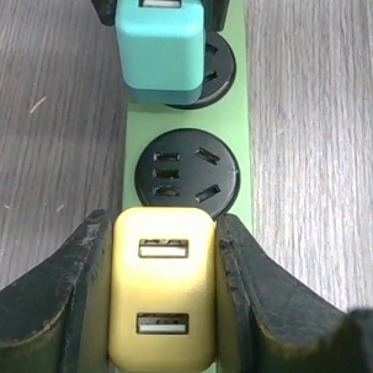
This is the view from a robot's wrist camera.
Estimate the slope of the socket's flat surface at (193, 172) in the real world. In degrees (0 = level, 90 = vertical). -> 3 degrees.
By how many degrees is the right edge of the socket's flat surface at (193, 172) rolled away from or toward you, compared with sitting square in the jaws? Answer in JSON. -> {"direction": "toward", "degrees": 3}
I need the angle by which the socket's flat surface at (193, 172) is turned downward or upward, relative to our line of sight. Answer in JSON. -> {"direction": "up", "degrees": 19}
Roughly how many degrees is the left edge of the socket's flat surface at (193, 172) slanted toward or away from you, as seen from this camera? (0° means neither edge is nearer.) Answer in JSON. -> {"direction": "none", "degrees": 0}
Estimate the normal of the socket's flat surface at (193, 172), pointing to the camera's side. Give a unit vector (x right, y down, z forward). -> [-0.01, -0.30, -0.95]
